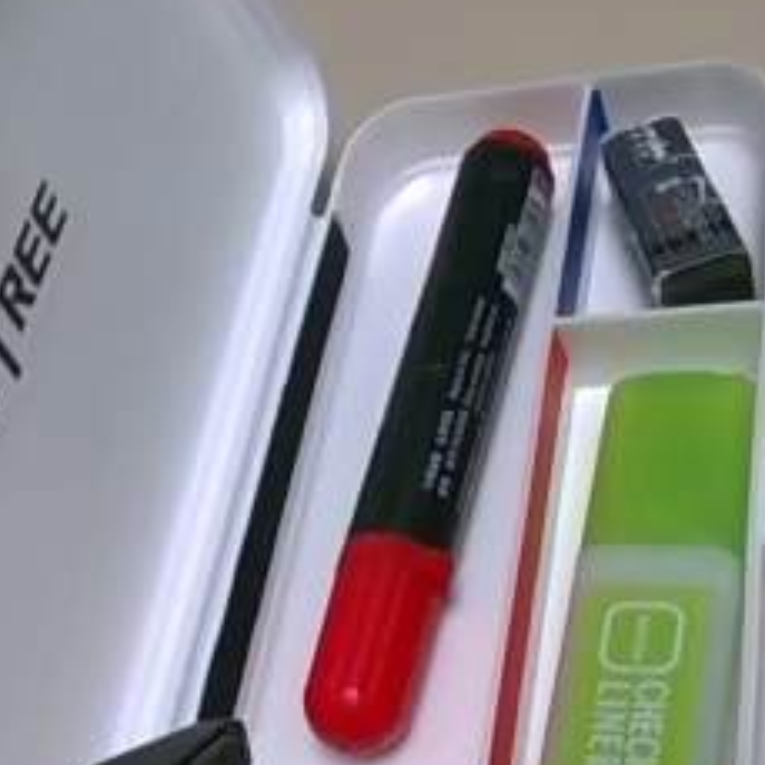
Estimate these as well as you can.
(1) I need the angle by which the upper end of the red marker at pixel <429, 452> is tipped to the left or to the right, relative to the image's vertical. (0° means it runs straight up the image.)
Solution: 16 degrees right
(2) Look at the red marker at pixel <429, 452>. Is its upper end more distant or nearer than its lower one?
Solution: More distant
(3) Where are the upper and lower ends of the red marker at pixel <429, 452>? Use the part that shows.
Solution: <519, 131> and <346, 751>
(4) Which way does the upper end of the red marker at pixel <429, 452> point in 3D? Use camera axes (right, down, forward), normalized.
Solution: [0.25, -0.78, 0.57]
